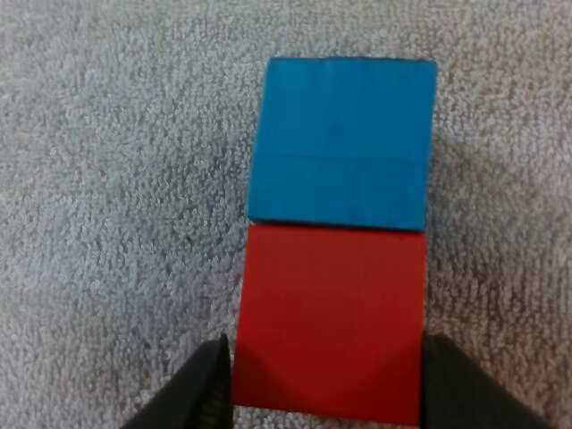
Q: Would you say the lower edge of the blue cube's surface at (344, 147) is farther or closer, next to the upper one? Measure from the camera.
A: Closer.
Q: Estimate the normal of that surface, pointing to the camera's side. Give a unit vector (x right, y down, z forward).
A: [-0.19, -0.25, -0.95]
